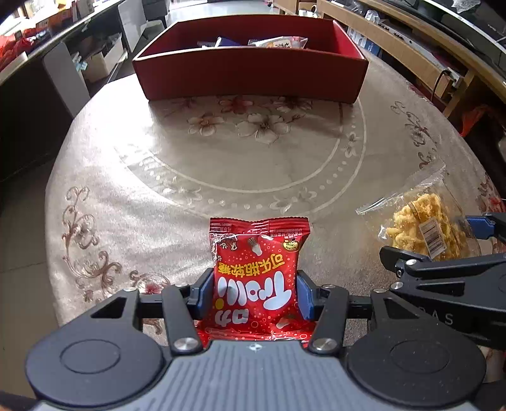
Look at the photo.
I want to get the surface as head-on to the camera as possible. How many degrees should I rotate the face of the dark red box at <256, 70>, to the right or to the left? turn it to the right by 4 degrees
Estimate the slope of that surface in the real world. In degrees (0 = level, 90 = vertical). 89 degrees
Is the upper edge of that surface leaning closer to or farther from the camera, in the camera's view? closer to the camera
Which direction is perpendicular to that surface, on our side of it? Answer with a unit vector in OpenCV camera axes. x=-0.06, y=0.87, z=-0.49
